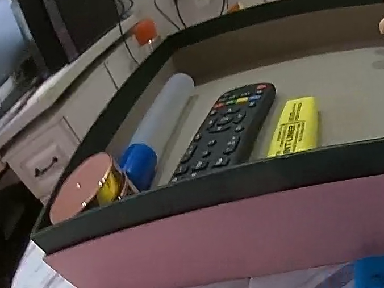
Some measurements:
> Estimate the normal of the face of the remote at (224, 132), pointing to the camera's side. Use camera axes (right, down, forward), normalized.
x=-0.42, y=-0.79, z=-0.45
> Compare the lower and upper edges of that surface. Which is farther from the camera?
Upper
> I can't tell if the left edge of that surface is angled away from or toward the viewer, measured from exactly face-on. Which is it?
Away
